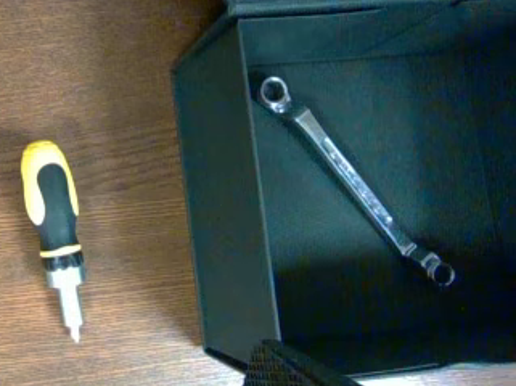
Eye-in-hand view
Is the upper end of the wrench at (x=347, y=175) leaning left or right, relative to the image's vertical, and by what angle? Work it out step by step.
Ends: upper (x=266, y=78); lower (x=442, y=289)
Result: 40° left

